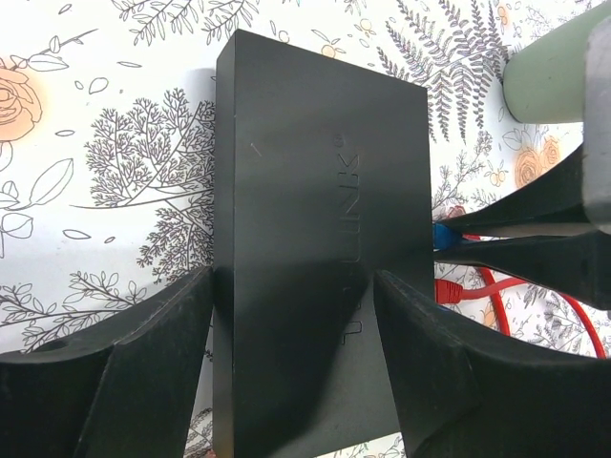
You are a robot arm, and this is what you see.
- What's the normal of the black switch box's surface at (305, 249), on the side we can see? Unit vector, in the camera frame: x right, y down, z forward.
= x=0.51, y=-0.08, z=-0.86
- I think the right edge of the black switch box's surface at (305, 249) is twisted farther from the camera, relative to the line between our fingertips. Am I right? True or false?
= True
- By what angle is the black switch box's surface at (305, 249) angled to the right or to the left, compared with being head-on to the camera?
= Right by 31 degrees
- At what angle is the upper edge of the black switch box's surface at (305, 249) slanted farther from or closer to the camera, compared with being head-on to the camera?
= Farther by 2 degrees
